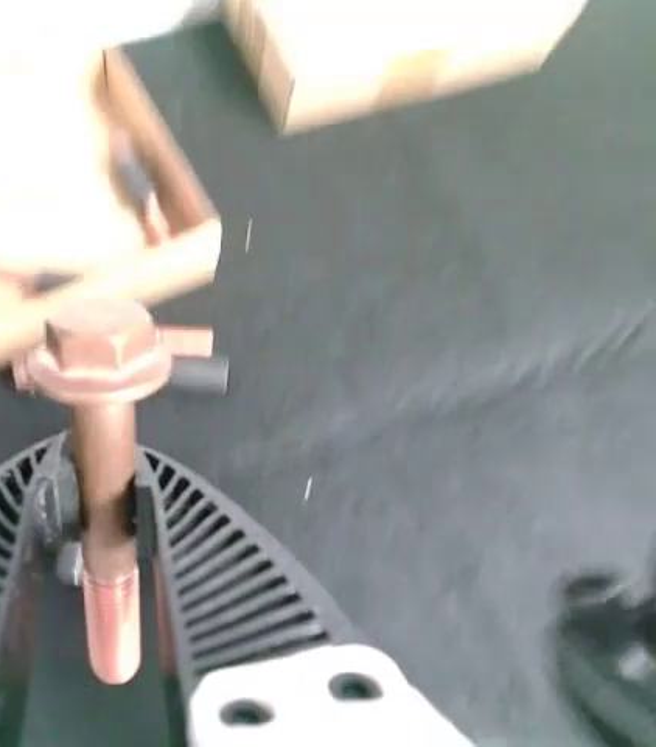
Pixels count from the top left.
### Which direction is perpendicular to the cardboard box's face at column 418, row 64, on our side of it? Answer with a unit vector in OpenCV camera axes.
[0.39, 0.89, -0.22]

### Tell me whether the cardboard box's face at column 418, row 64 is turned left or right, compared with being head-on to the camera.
Right.

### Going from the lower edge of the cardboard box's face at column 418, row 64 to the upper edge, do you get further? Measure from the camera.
Nope.

